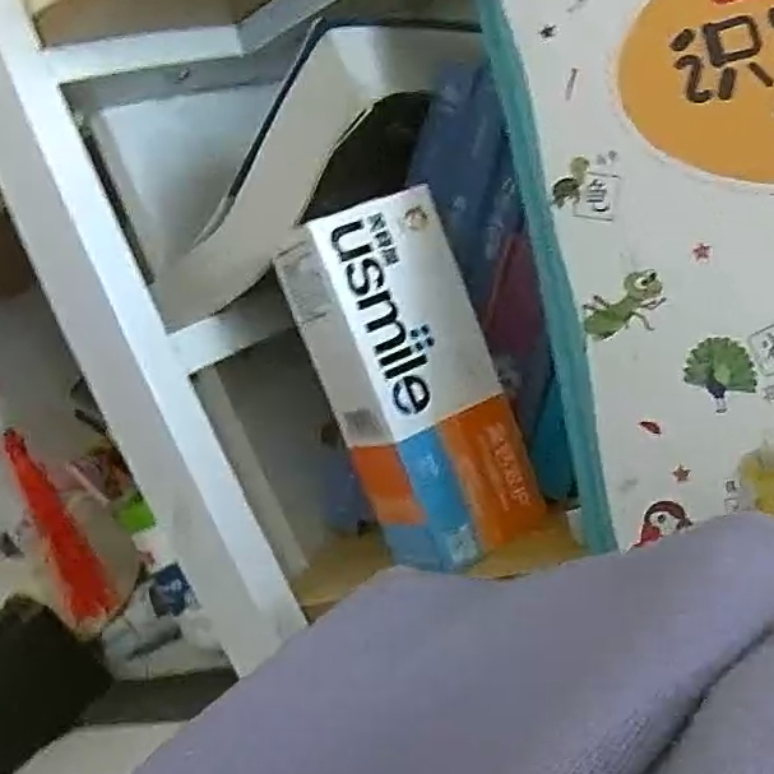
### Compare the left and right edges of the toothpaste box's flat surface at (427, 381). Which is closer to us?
The left edge.

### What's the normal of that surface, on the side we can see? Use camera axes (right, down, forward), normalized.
(0.44, -0.08, -0.89)

